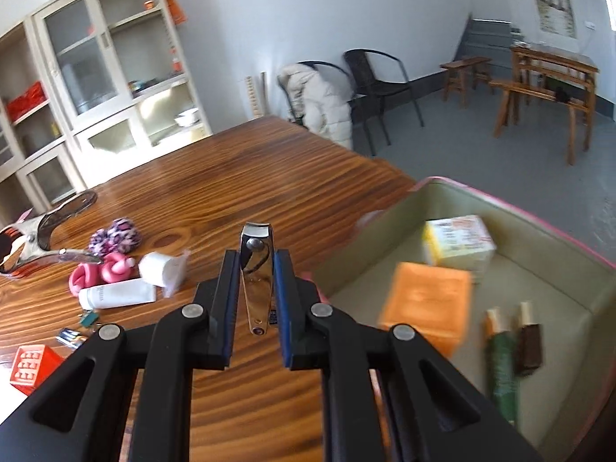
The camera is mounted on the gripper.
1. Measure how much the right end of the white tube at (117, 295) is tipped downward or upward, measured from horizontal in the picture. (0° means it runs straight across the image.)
up by 10 deg
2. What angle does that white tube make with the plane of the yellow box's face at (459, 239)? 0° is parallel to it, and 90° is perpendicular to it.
16 deg
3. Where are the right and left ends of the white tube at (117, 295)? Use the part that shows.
(156, 288) and (78, 301)
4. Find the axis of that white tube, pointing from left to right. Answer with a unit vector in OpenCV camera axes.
x=0.86, y=-0.24, z=0.46
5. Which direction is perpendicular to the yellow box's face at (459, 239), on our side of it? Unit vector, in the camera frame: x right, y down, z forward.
x=-0.17, y=-0.73, z=-0.66
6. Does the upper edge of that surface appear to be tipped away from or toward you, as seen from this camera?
away
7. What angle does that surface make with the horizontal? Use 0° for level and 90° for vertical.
2 deg
